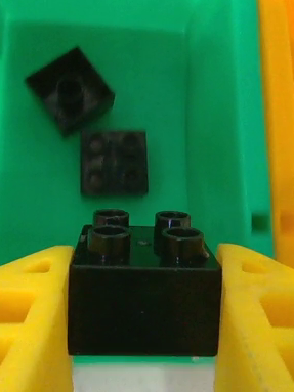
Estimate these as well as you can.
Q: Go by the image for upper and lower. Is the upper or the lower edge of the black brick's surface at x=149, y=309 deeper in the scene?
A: the lower edge
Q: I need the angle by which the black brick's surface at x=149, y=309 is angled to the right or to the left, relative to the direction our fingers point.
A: to the right by 2°
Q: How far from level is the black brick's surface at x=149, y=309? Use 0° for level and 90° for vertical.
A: 20°
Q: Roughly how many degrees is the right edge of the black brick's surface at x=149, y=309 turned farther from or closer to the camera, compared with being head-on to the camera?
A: farther from the camera by 2°
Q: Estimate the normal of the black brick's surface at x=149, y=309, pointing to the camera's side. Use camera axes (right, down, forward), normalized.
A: [0.03, 0.23, -0.97]
